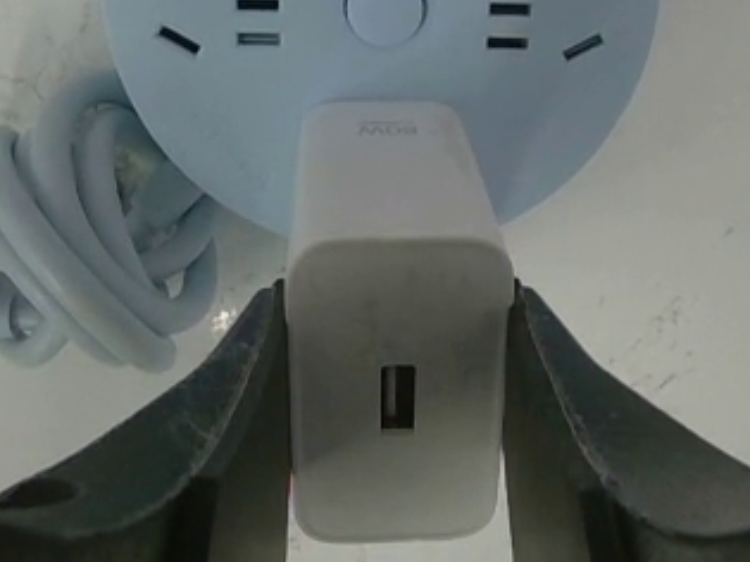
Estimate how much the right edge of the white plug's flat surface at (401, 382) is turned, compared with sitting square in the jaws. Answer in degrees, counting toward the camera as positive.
-5
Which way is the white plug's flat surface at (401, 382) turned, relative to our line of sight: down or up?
down
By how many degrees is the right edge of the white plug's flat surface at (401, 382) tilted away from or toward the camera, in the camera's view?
away by 5°
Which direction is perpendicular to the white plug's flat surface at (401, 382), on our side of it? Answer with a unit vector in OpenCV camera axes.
[0.05, 0.37, -0.93]
